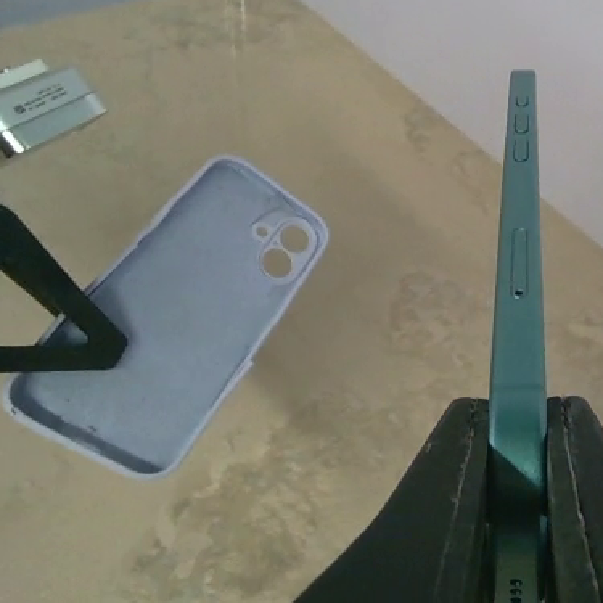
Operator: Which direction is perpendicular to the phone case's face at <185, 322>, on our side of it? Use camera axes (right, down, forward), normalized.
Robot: (0.14, -0.24, -0.96)
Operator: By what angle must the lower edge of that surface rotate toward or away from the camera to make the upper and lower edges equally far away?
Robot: Turn it away from the camera by 13 degrees.
